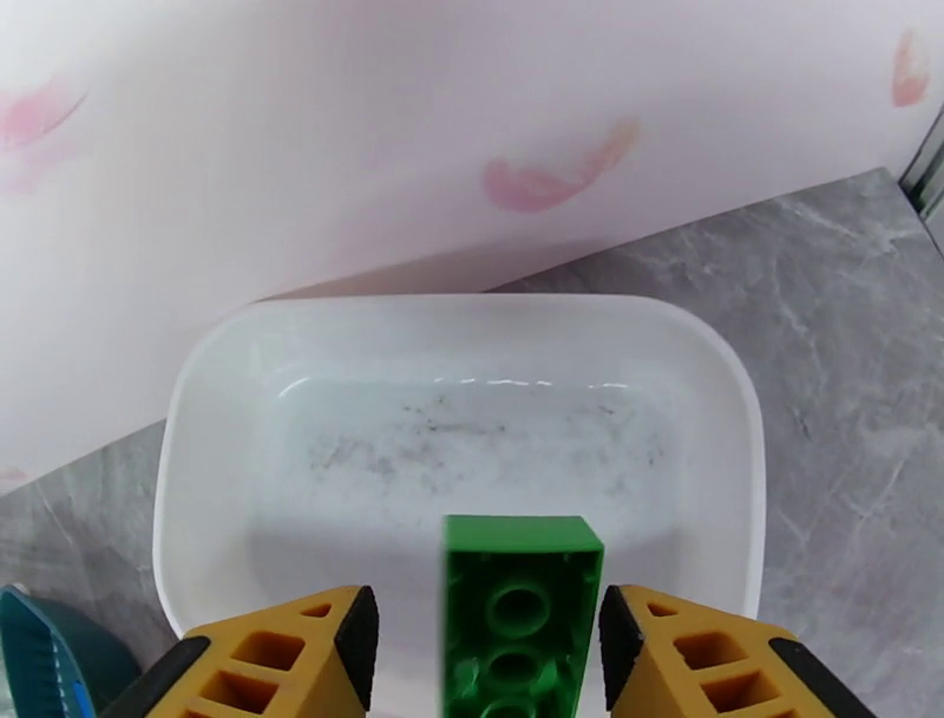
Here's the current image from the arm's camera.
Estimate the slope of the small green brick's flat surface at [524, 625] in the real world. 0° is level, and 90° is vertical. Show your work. Normal (right, down, forward): [-0.06, -0.08, -1.00]
Up: [-0.18, -0.33, -0.93]
Result: 16°
